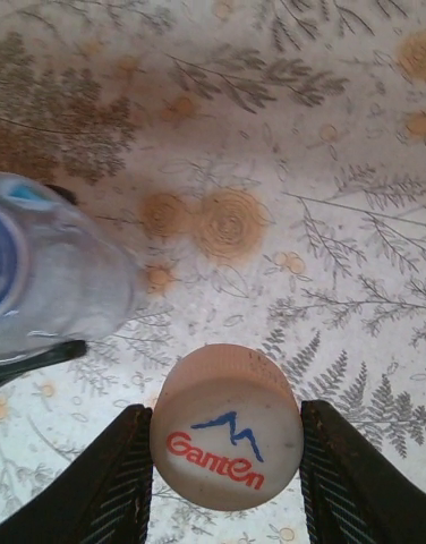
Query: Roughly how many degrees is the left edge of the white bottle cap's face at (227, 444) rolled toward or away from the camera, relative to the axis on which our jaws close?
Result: toward by 1°
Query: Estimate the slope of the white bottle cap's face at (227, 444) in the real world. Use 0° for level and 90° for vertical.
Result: 17°
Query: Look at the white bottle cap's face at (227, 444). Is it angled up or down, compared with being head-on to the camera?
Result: down
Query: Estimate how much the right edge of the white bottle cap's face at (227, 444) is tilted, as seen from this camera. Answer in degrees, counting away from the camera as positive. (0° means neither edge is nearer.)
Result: 2
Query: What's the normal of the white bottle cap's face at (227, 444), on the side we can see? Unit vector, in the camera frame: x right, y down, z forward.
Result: (0.00, 0.22, -0.98)
